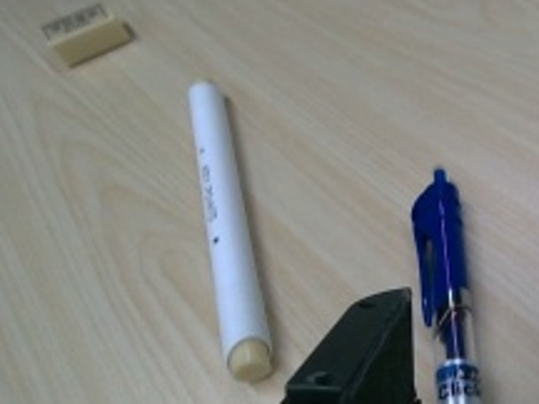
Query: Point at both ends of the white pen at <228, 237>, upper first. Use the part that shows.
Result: <204, 83> and <252, 381>
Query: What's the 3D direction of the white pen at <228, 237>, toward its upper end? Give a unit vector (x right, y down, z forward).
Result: (-0.12, -0.65, 0.75)
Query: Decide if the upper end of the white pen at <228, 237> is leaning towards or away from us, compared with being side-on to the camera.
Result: away
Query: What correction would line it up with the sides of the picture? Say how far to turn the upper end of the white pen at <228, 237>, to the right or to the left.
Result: turn it 9 degrees right
